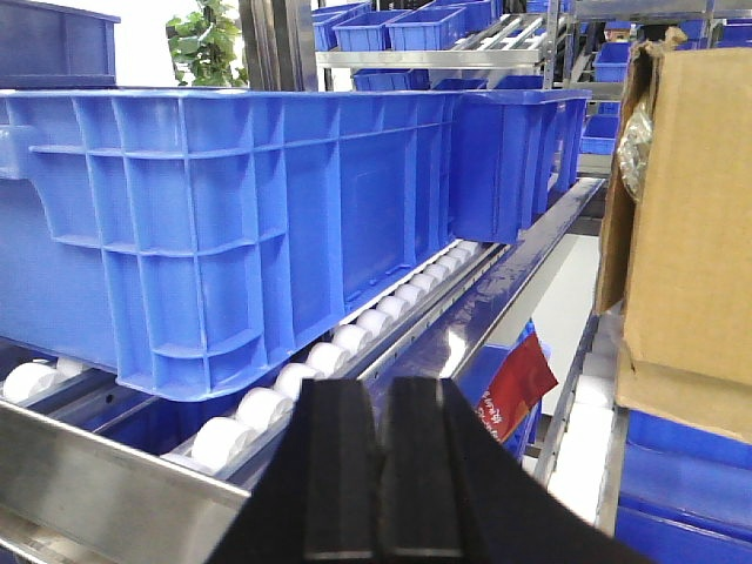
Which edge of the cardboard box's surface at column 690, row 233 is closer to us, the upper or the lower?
Upper
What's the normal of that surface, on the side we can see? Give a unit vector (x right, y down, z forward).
(-0.51, 0.23, -0.83)
